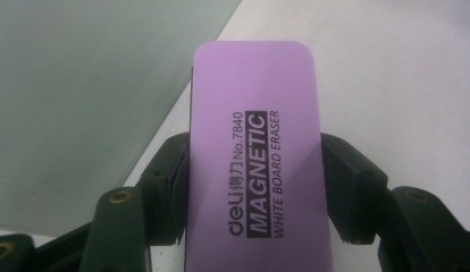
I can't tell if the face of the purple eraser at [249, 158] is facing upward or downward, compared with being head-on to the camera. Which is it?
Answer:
up
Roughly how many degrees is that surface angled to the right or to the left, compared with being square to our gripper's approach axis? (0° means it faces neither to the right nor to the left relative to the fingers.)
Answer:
2° right
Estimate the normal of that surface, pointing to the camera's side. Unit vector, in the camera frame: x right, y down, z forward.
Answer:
[0.06, -0.23, -0.97]
